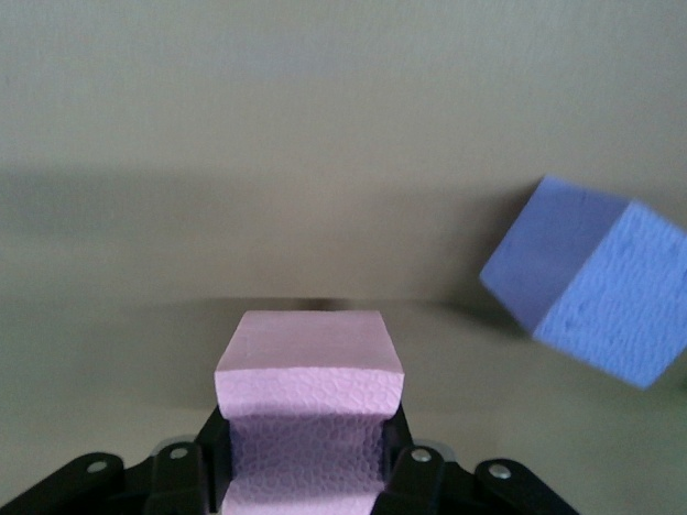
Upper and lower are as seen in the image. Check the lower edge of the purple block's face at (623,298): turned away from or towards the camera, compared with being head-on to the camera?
away
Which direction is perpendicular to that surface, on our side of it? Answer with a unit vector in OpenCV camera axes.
(0.02, 0.35, -0.94)
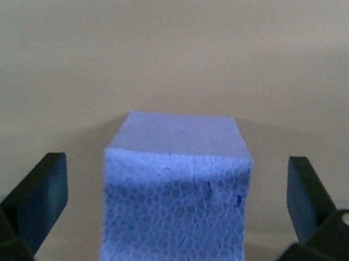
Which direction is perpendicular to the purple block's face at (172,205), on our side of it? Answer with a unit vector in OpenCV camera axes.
(-0.04, 0.33, -0.94)
